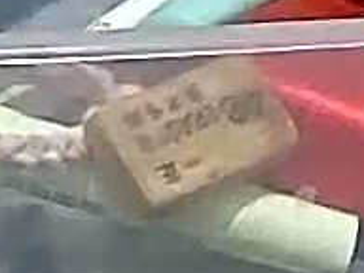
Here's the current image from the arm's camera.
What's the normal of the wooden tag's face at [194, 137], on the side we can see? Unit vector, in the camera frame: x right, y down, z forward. [0.14, 0.68, -0.72]
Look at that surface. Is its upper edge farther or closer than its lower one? Closer.
